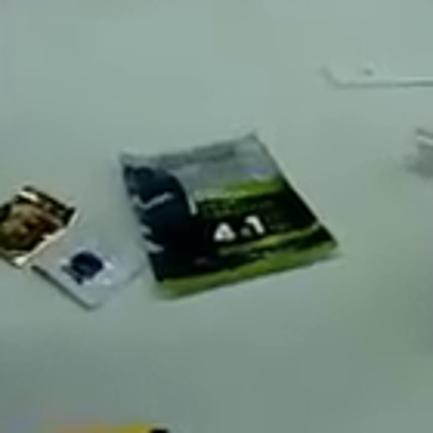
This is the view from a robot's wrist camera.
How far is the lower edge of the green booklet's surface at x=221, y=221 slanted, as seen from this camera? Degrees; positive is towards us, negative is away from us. 54
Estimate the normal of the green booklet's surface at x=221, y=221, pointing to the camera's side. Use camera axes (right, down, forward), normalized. (-0.04, -0.81, -0.58)
